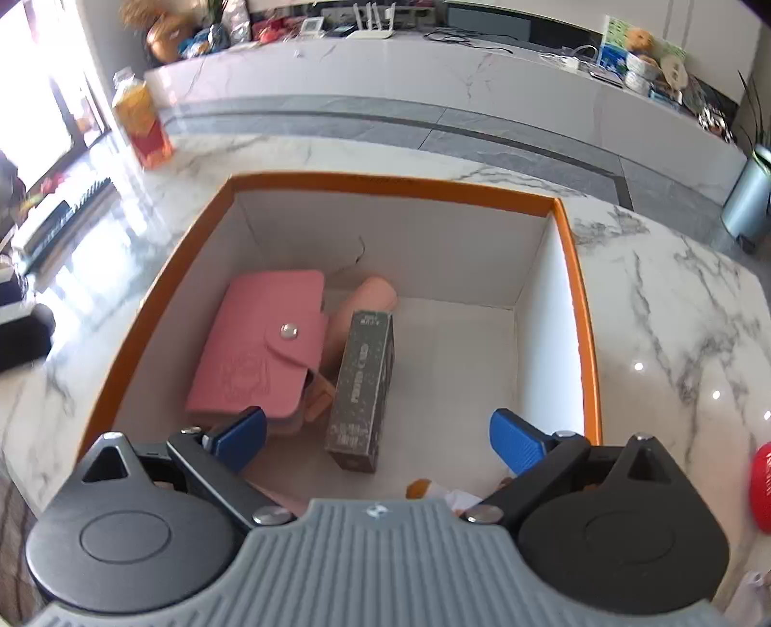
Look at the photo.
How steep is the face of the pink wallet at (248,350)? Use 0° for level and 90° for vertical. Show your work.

Normal (right, down, forward): (-0.04, -0.61, -0.79)
Up: (-0.03, -0.58, -0.82)
Result: 2 deg

